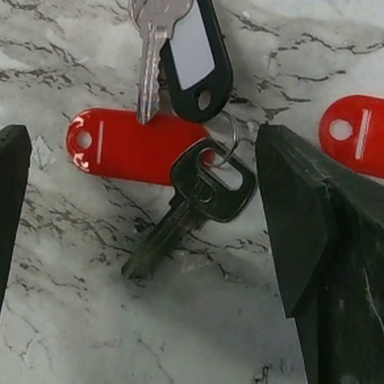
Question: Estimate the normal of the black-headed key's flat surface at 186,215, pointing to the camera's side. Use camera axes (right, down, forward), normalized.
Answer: (-0.18, 0.26, -0.95)

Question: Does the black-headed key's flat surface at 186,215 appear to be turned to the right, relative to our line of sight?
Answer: No.

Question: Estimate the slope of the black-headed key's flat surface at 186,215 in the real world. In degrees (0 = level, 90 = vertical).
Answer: 9 degrees.

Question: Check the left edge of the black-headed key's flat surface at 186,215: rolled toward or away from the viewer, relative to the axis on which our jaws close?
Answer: Away from the viewer.

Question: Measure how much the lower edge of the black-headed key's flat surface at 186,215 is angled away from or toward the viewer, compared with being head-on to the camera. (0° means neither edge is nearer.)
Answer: 18 degrees away from the viewer.

